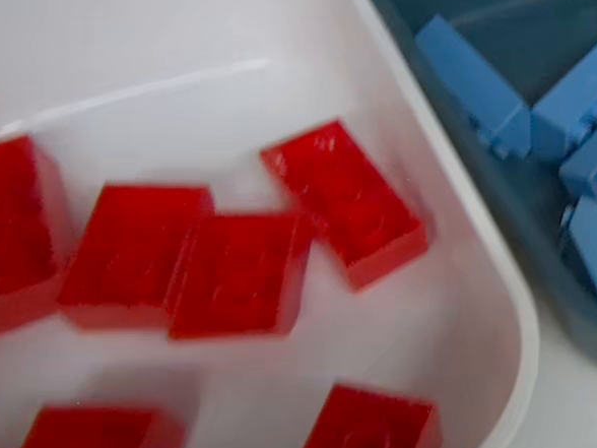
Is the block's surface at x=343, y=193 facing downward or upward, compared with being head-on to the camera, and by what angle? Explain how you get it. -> Normal (right, down, forward): [-0.22, -0.50, -0.84]
Result: 33 deg up
